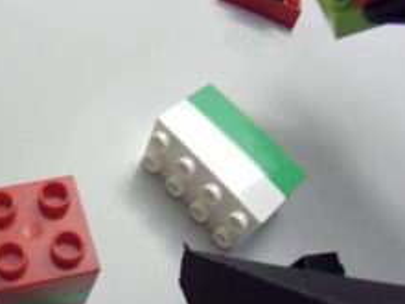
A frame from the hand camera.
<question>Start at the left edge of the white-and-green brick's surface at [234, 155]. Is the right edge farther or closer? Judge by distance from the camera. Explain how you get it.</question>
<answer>Normal (right, down, forward): x=0.31, y=-0.55, z=-0.77
Result: Farther.</answer>
